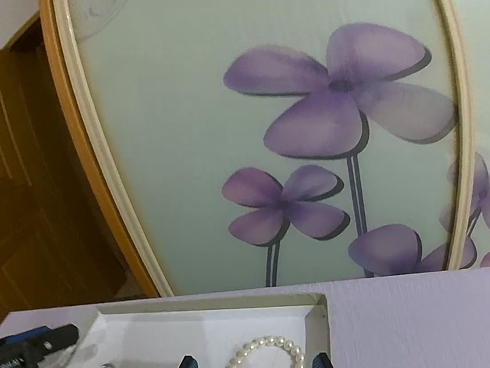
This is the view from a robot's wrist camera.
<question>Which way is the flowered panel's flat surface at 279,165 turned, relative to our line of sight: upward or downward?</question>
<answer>Down</answer>
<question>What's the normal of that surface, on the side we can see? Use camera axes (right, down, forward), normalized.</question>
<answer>[-0.15, 0.32, -0.93]</answer>
